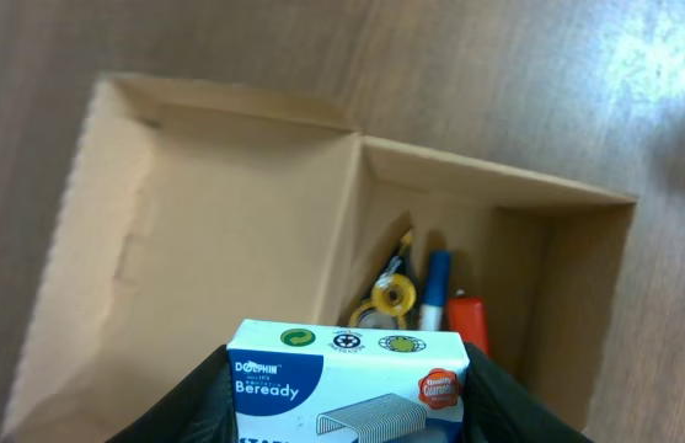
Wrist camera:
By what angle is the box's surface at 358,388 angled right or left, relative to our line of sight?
0°
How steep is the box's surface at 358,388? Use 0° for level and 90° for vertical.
16°
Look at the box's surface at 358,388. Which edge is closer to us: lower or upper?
Upper
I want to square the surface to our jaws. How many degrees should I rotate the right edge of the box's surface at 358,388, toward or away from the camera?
Turn it 1° away from the camera
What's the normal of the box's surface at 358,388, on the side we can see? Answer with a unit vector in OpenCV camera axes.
x=-0.03, y=0.21, z=-0.98
